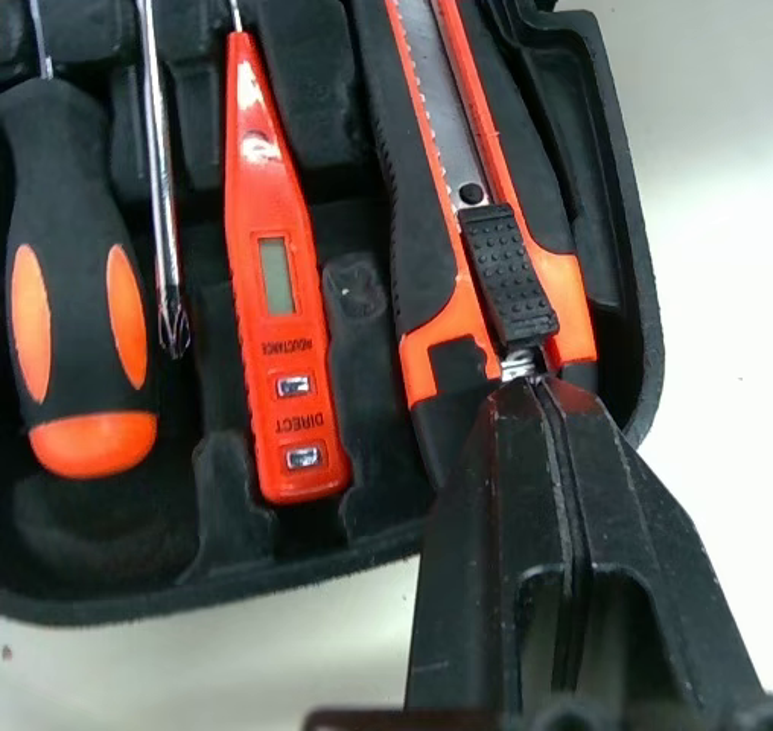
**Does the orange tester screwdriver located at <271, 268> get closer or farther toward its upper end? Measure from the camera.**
Farther

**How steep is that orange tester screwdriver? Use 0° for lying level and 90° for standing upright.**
1 deg

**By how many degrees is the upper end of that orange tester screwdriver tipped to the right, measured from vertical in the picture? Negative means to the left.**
-8

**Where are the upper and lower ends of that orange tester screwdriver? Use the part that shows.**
<235, 0> and <304, 500>

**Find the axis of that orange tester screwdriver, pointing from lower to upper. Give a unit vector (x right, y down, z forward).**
[-0.17, -0.95, 0.26]

